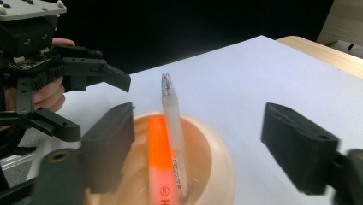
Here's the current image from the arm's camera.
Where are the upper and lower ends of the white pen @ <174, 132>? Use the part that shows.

<164, 72> and <186, 198>

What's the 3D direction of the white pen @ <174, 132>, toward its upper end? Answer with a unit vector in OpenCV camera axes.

(-0.16, -0.98, -0.08)

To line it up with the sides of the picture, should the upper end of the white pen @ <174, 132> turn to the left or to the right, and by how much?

turn it right by 10°

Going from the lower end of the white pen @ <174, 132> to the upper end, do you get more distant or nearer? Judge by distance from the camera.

nearer

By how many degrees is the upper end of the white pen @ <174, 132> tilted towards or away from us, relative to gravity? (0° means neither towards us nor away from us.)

away by 34°

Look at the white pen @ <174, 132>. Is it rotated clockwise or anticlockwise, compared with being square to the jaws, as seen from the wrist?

anticlockwise

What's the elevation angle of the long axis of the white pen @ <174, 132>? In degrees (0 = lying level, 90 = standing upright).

55°

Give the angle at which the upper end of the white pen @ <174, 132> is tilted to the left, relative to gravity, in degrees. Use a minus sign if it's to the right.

-6

